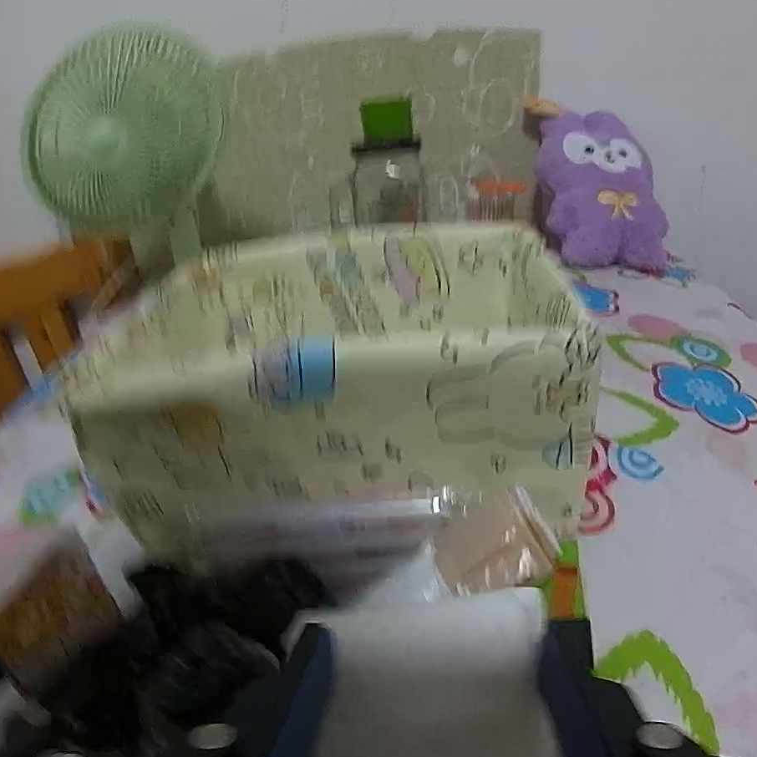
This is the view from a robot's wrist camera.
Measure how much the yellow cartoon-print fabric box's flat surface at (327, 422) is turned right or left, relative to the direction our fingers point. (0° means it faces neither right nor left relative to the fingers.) 2 degrees right.
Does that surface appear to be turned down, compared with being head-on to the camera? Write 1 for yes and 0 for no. 1
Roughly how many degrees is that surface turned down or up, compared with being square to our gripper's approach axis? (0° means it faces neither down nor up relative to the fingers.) 32 degrees down.
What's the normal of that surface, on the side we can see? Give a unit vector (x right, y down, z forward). (-0.06, 0.53, -0.84)
